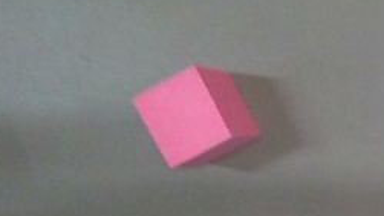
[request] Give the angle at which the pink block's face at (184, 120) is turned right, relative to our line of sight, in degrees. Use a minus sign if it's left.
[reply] -31
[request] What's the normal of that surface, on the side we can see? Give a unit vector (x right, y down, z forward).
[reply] [-0.50, 0.00, -0.87]
